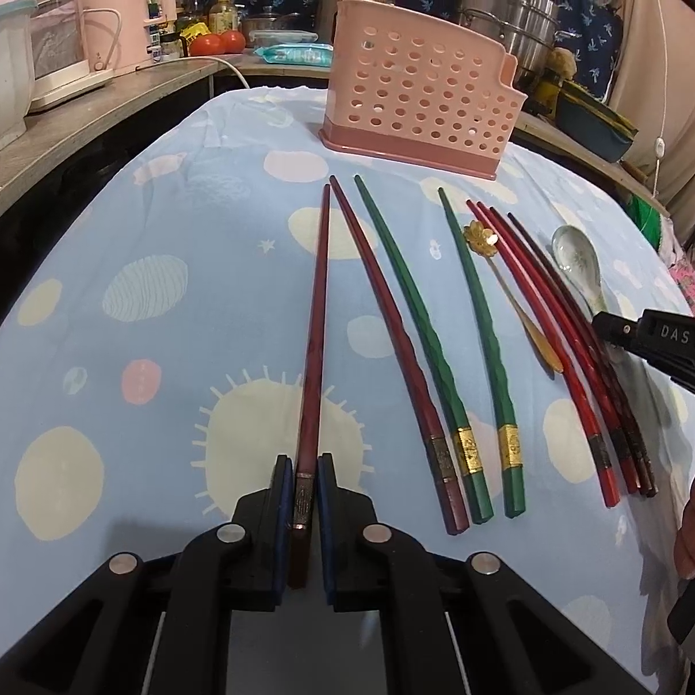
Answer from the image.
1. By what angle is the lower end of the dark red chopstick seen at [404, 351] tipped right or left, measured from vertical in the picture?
20° right
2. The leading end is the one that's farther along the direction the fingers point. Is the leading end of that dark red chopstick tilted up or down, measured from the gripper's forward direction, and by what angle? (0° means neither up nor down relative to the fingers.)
44° up
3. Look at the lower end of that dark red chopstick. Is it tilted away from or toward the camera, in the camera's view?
Toward
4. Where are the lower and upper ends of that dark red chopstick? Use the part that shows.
[459, 532] and [330, 176]
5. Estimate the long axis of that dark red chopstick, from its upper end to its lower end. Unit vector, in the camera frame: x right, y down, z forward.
(0.22, 0.81, -0.54)
